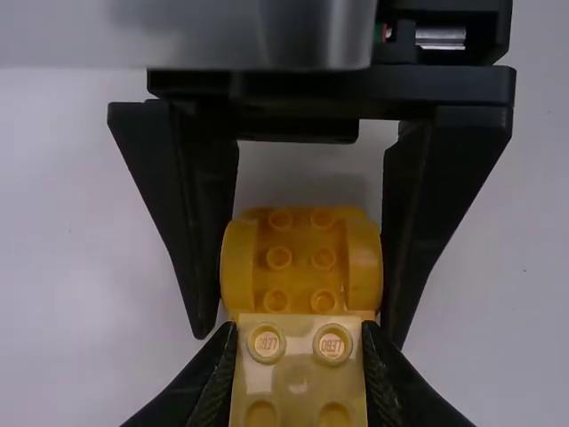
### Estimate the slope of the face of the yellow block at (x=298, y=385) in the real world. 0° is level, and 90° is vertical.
7 deg.

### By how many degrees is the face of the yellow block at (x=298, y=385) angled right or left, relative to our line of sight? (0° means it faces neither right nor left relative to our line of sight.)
Left by 1 deg.

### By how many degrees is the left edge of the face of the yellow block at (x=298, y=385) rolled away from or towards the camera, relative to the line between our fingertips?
Away by 2 deg.

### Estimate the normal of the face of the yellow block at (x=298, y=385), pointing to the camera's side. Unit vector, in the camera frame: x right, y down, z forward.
(-0.05, -0.38, -0.92)

